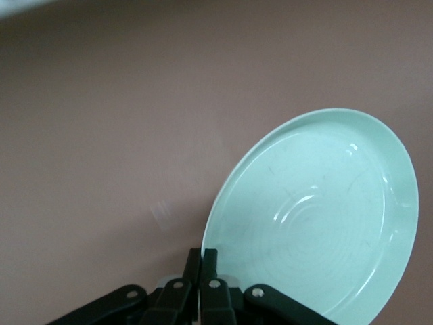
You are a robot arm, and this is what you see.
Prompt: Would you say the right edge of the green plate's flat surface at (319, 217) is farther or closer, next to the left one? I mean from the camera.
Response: Farther.

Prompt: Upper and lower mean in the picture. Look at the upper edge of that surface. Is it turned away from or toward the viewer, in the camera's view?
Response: Toward the viewer.

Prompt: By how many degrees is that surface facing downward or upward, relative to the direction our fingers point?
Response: 5 degrees downward.

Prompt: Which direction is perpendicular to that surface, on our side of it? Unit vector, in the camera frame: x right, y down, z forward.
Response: [0.26, 0.15, -0.95]

